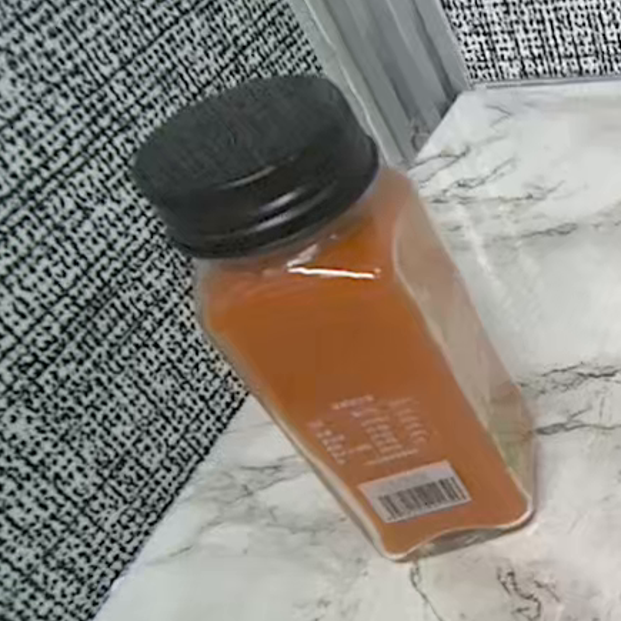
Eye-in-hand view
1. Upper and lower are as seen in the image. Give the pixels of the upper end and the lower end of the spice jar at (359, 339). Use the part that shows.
(205, 98) and (491, 544)
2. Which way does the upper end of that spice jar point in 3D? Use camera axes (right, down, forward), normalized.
[-0.47, -0.77, -0.42]
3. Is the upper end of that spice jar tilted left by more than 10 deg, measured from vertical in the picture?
Yes
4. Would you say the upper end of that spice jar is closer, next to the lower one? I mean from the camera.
Yes
